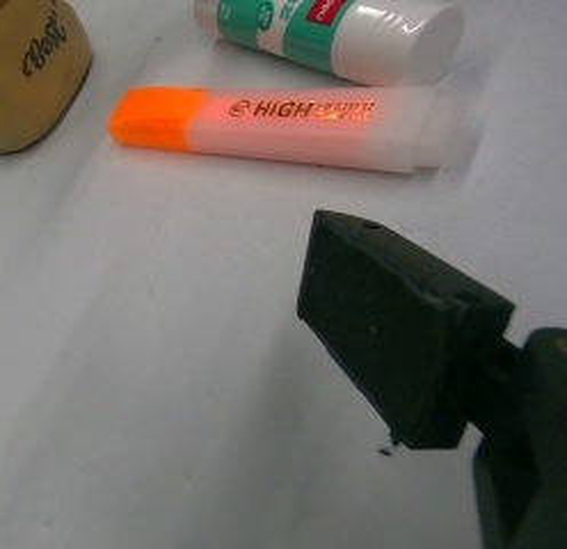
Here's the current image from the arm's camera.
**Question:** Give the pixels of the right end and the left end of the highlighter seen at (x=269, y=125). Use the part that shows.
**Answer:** (x=464, y=132) and (x=108, y=119)

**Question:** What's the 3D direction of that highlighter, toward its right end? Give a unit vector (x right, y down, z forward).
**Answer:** (0.91, 0.22, -0.35)

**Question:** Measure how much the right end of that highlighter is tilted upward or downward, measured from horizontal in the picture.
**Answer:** downward by 2°

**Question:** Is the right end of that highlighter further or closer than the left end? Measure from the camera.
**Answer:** closer

